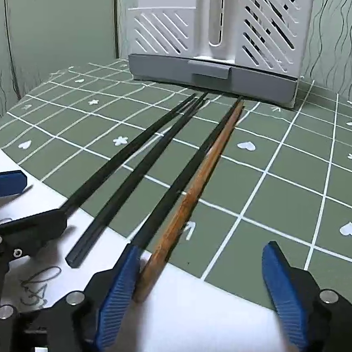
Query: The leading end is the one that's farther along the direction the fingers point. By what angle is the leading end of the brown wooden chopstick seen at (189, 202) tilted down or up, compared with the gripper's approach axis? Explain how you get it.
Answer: Ends: upper (242, 102); lower (135, 301)
Axis, lower to upper (right, down, forward): [0.40, -0.60, 0.70]
Fingers: [0.09, -0.21, 0.97]
Result: Up by 27 degrees
